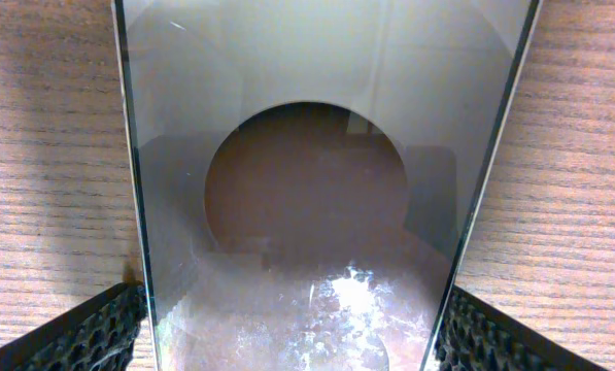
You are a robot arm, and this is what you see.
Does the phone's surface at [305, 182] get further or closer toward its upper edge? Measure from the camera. Closer.
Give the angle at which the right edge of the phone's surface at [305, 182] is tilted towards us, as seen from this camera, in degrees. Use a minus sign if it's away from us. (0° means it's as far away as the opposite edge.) -5
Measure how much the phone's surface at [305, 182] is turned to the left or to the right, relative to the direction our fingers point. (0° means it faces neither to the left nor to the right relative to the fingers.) Right by 2 degrees.
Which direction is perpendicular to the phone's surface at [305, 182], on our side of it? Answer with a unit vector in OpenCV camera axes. [0.08, 0.36, -0.93]
